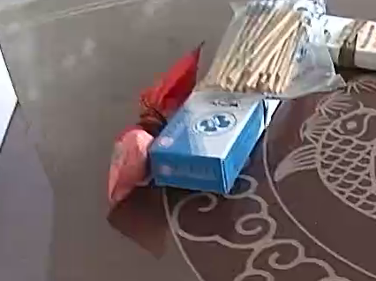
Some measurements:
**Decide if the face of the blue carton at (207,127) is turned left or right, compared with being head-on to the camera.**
left

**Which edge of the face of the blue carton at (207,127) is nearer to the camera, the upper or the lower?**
lower

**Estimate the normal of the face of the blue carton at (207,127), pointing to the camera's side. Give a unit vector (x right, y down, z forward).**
(-0.14, -0.81, -0.57)

